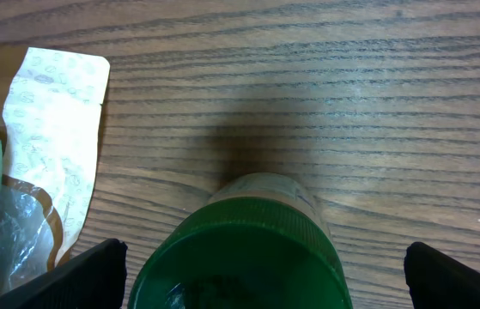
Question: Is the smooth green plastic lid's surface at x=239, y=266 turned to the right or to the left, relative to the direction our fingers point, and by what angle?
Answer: 3° left

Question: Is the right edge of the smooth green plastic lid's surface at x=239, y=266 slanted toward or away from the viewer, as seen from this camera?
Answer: toward

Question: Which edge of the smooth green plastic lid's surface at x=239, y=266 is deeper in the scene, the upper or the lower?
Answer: lower

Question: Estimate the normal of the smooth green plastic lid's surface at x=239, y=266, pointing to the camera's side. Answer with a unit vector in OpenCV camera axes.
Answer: x=-0.17, y=0.09, z=-0.98

